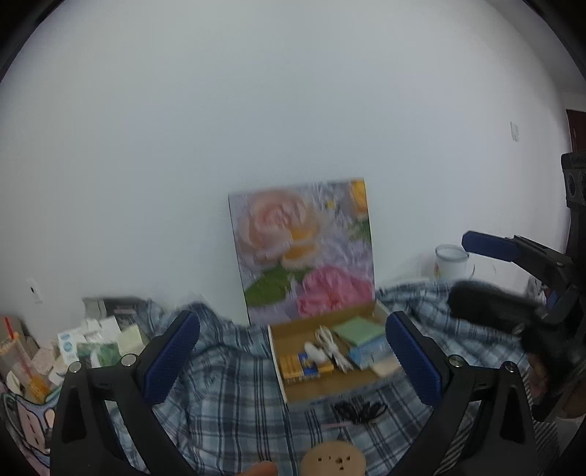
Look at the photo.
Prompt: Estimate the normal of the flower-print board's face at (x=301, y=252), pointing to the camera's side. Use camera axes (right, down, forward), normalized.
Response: x=0.10, y=0.05, z=-0.99

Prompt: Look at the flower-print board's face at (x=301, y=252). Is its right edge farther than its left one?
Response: yes

